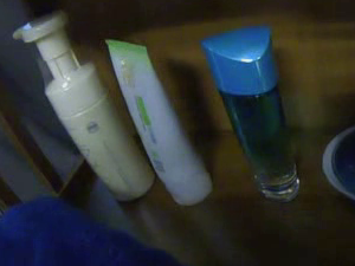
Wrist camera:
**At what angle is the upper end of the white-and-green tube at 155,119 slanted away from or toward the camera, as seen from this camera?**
Toward the camera by 27°

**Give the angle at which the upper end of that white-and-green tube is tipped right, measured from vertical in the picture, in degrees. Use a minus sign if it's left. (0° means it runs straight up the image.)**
-24

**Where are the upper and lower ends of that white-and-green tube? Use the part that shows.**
122,35 and 195,202

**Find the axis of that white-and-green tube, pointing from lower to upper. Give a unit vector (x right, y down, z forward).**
x=-0.33, y=-0.81, z=-0.48

